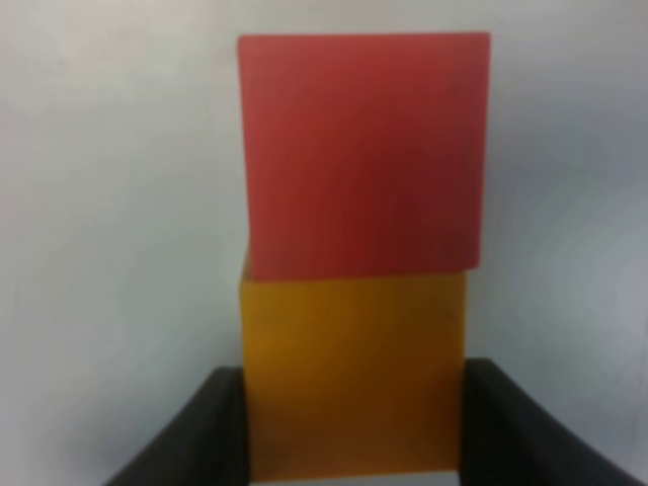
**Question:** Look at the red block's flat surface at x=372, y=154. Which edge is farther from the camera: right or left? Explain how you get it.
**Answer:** Normal (right, down, forward): x=0.12, y=0.23, z=-0.97
Result: right

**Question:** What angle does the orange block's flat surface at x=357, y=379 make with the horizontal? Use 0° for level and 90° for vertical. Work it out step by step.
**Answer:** Normal (right, down, forward): x=0.06, y=0.22, z=-0.97
Up: x=0.13, y=0.27, z=-0.95
Result: 5°

